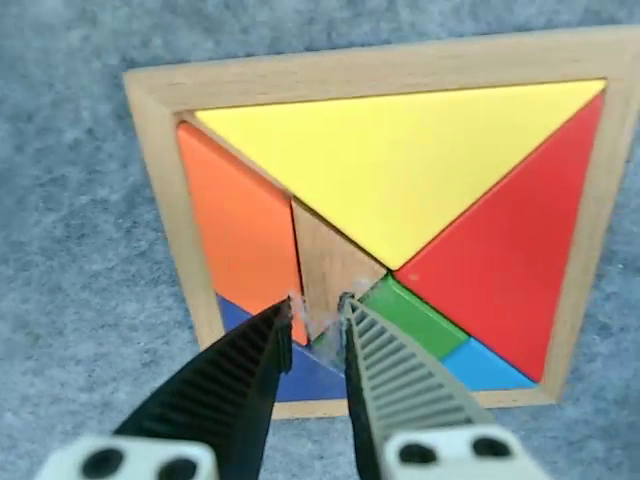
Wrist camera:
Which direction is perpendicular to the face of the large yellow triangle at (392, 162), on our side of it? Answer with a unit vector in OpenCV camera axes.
(-0.02, 0.51, -0.86)

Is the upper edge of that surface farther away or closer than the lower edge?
closer

